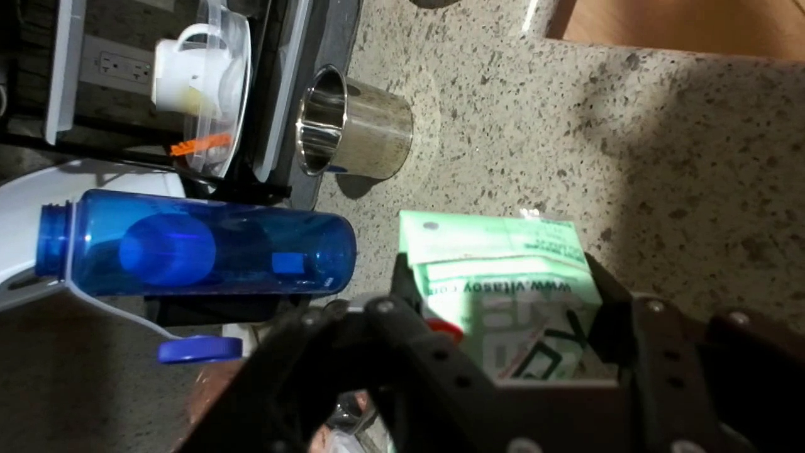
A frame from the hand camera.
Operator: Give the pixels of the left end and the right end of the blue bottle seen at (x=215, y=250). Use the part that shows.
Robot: (x=37, y=242) and (x=355, y=257)
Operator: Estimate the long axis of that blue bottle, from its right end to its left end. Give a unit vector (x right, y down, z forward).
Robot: (-0.85, -0.08, -0.52)
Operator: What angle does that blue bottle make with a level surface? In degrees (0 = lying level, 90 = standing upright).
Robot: 83 deg
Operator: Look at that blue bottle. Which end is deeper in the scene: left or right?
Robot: right
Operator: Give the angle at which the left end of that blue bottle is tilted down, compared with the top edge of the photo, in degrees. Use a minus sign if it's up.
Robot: -3
